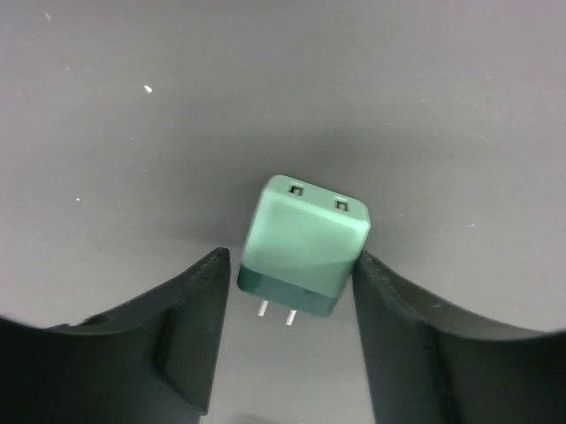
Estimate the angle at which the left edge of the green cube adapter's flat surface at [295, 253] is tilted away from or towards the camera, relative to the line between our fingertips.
away from the camera by 6°
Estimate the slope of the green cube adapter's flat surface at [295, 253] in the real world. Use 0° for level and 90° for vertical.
2°
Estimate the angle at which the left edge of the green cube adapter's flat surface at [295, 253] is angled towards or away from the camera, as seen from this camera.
away from the camera by 6°
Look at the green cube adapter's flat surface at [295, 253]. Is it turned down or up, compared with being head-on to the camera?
down
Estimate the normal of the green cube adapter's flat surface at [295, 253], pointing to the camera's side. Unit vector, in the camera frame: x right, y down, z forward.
x=-0.13, y=0.36, z=-0.92
